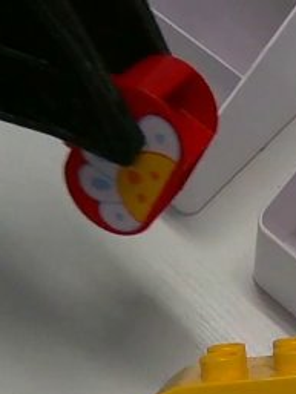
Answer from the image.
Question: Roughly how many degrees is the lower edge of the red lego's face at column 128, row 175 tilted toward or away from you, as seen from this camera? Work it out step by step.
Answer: Normal (right, down, forward): x=-0.41, y=0.47, z=-0.78
Result: 29° away

